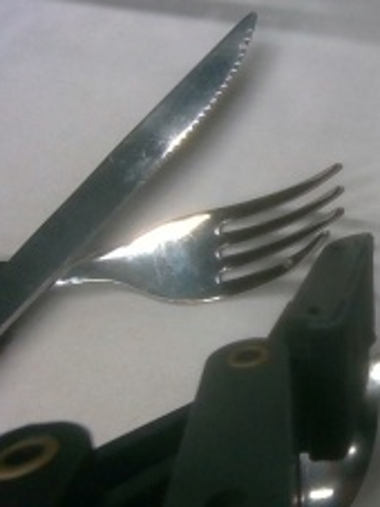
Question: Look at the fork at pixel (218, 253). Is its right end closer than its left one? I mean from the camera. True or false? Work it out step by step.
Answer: Ends: right (352, 233); left (53, 279)
Axis, left to right (right, down, forward): (0.87, -0.14, -0.48)
Result: True

